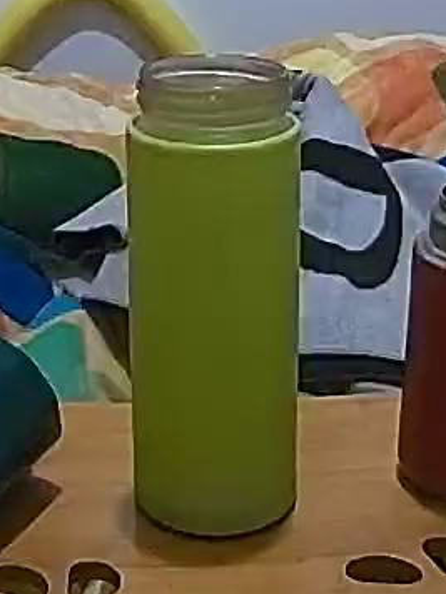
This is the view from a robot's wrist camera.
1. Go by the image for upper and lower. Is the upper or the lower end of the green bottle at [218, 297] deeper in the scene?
the lower end
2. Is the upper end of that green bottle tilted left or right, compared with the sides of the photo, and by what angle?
left by 1°
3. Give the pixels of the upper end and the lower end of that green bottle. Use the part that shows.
[213, 55] and [225, 536]
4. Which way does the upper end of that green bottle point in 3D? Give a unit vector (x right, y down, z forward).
x=-0.02, y=-0.91, z=-0.41
